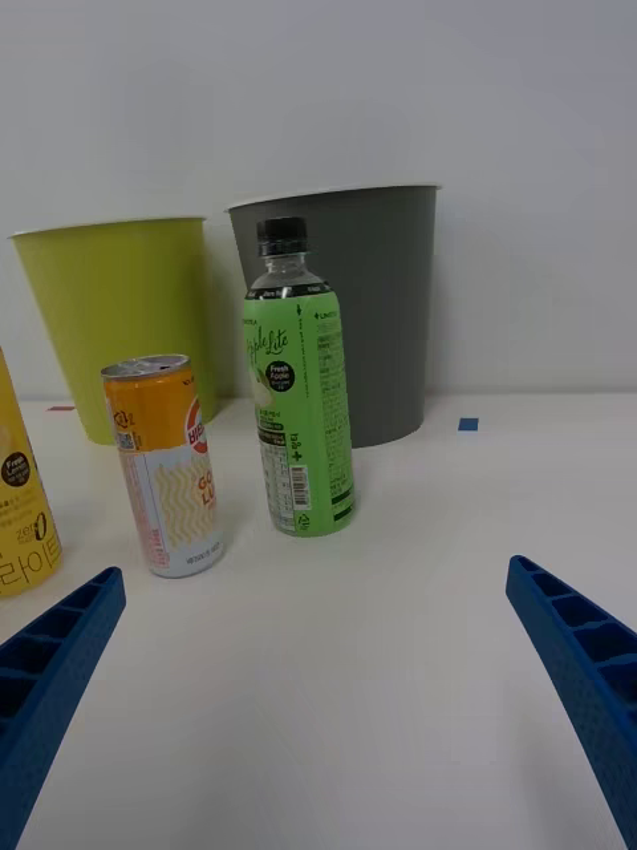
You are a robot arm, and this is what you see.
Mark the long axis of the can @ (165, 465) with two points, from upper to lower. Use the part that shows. (145, 356) and (187, 575)
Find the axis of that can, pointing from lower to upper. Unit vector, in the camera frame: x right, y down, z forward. x=-0.08, y=-0.94, z=-0.32
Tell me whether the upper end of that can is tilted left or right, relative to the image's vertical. left
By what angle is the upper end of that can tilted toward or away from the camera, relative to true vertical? away by 1°
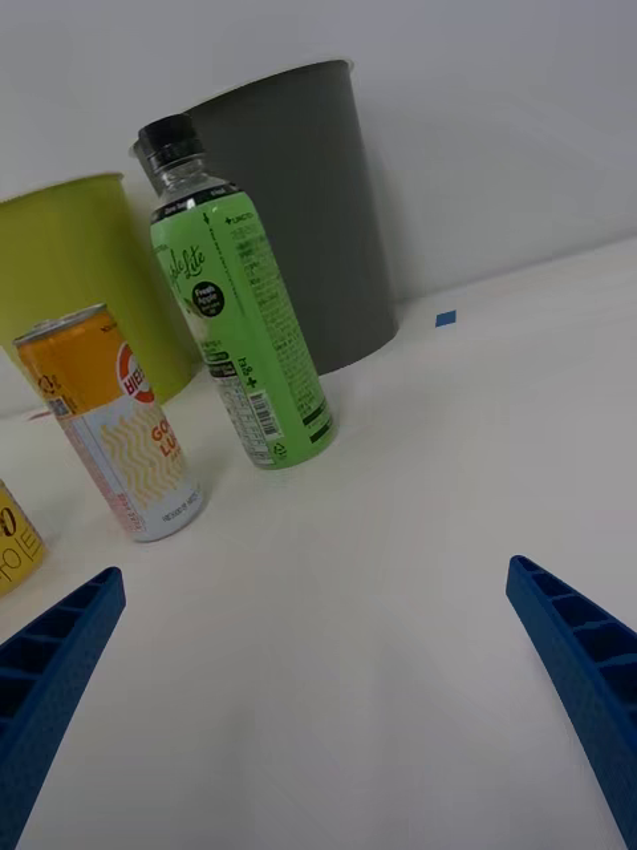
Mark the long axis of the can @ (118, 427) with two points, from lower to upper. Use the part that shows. (172, 532) and (62, 315)
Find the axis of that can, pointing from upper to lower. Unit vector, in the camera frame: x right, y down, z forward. x=0.30, y=0.87, z=0.38
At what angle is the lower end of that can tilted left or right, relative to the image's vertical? right by 27°
